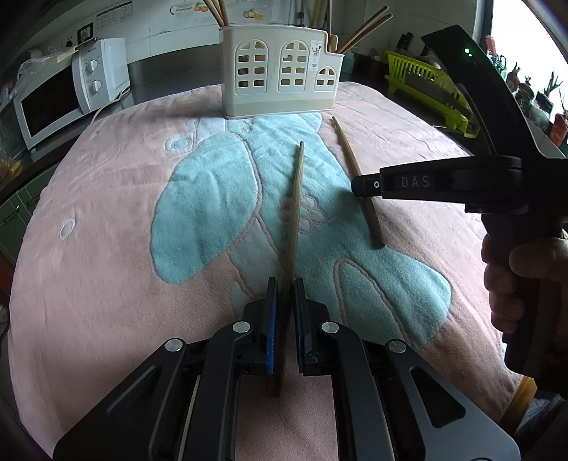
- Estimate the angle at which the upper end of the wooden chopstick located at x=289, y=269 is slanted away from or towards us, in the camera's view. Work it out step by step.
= Ends: upper x=302, y=140; lower x=274, y=396
Axis, lower to upper (right, down, forward): x=0.11, y=-0.77, z=0.62
Result: 42 degrees away
